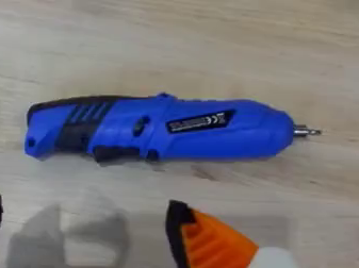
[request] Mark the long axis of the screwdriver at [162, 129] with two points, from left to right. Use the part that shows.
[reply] [25, 123] and [320, 137]
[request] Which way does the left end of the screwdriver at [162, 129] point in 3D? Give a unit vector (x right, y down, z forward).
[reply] [-0.99, -0.06, -0.14]
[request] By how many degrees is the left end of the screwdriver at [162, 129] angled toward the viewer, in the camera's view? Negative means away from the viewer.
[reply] 7
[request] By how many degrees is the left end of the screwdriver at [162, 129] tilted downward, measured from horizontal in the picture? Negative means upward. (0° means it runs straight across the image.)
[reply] -3
